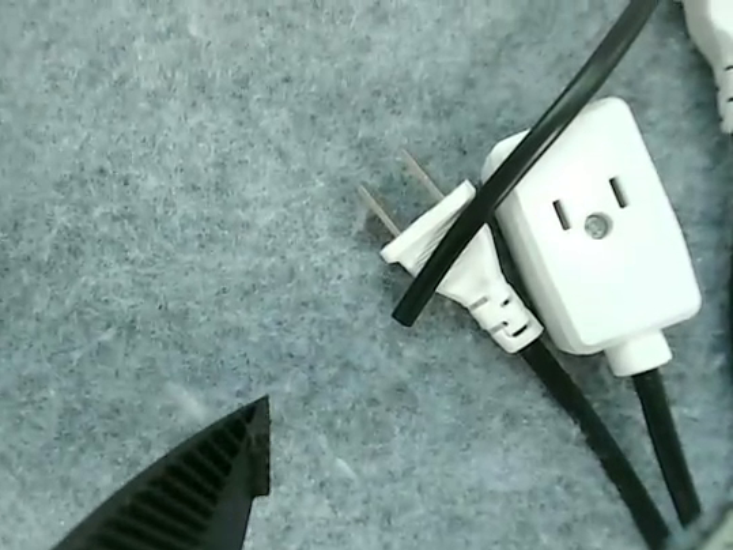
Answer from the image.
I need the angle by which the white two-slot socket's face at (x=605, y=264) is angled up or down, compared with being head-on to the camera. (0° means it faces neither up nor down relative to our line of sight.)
Up by 5°.
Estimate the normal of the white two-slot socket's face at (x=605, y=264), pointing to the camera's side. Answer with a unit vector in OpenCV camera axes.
(0.01, -0.07, -1.00)
